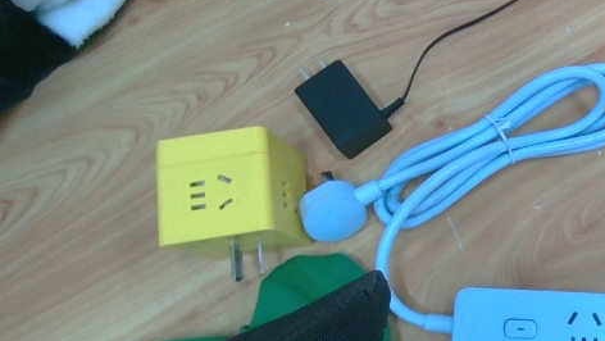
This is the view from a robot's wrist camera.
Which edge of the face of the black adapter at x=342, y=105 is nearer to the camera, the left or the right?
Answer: The right edge
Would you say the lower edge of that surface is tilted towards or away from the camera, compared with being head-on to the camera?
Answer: Towards the camera
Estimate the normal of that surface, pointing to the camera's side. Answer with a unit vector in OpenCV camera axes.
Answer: x=-0.37, y=-0.27, z=-0.89
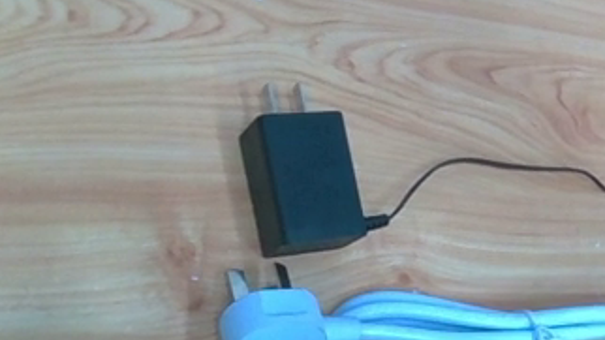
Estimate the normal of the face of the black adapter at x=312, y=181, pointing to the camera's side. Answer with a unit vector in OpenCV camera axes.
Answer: x=0.36, y=-0.31, z=-0.88
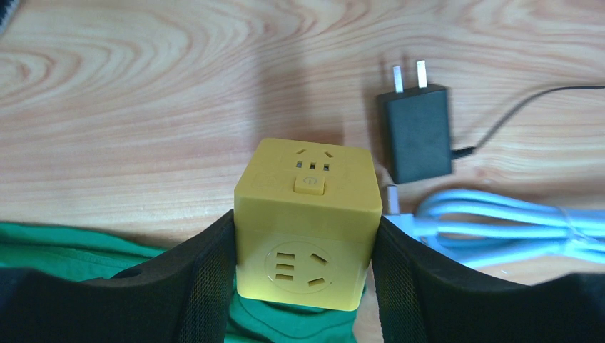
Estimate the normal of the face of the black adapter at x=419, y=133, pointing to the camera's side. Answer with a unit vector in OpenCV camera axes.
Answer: x=-0.06, y=0.36, z=-0.93
